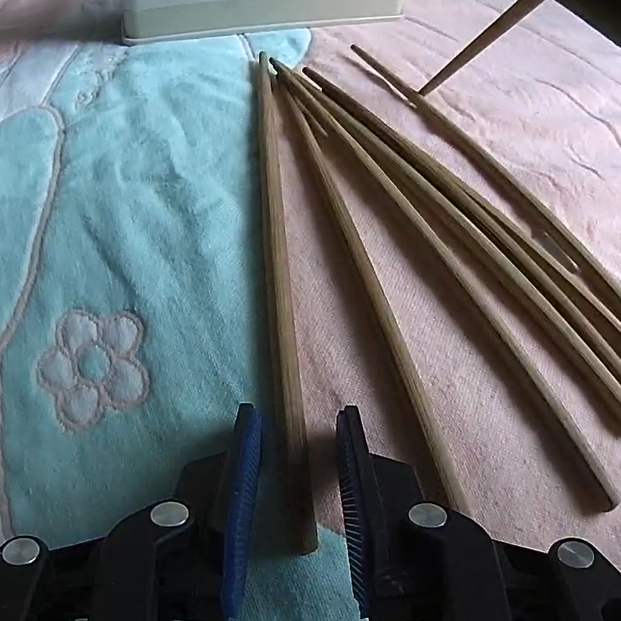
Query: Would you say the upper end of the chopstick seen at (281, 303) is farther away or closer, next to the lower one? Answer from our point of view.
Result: Farther away
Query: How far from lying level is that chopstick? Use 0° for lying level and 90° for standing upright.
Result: 1 deg
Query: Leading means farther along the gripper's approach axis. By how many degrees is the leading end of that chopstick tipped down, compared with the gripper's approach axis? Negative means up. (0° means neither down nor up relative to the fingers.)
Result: -40
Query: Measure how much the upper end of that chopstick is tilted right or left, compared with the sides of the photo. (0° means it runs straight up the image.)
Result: Left by 5 deg
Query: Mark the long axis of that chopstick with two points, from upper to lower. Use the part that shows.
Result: (261, 52) and (304, 554)
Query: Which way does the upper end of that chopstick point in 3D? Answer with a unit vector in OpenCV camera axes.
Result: (-0.10, -0.84, 0.53)
